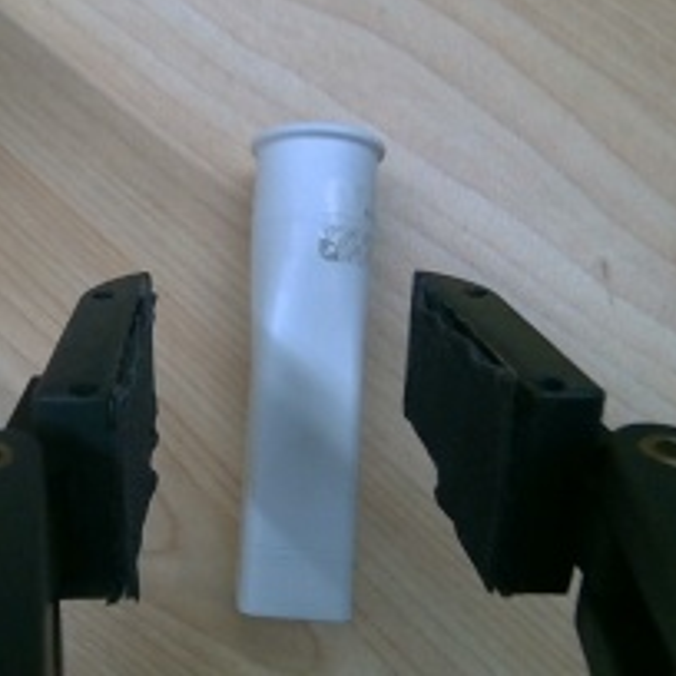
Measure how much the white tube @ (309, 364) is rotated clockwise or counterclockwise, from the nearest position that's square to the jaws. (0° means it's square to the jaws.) clockwise by 6°
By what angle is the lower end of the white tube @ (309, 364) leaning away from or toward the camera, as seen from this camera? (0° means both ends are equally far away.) toward by 1°
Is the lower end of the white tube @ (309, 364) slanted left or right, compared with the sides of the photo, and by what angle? left by 4°
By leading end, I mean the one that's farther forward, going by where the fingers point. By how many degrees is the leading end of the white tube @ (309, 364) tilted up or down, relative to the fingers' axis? up by 65°
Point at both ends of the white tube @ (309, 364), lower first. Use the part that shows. (289, 619) and (327, 125)
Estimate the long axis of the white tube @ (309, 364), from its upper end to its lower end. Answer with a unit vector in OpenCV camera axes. [-0.08, 1.00, -0.05]
